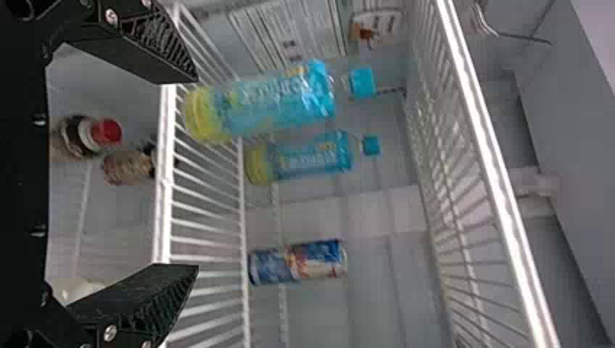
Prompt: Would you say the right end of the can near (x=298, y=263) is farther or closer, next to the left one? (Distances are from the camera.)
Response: Closer

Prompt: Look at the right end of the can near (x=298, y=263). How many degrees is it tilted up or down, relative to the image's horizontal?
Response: 9 deg up

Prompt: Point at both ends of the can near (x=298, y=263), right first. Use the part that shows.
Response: (x=346, y=256) and (x=248, y=271)

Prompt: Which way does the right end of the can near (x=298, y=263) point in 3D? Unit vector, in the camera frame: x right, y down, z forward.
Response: x=0.96, y=-0.20, z=-0.20

